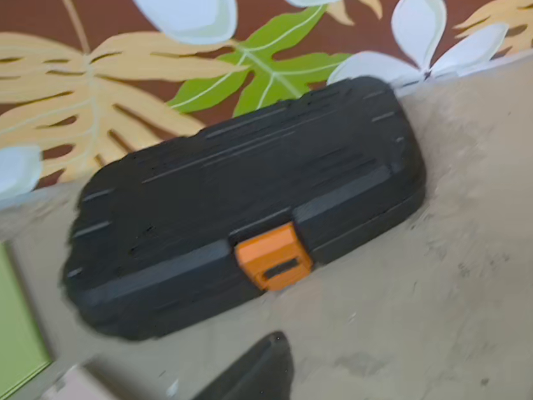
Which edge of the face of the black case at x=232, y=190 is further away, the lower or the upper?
Upper

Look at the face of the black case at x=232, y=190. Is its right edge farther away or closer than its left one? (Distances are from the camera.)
Closer

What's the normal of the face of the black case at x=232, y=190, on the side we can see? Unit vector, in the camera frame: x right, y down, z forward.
[-0.39, -0.62, -0.68]

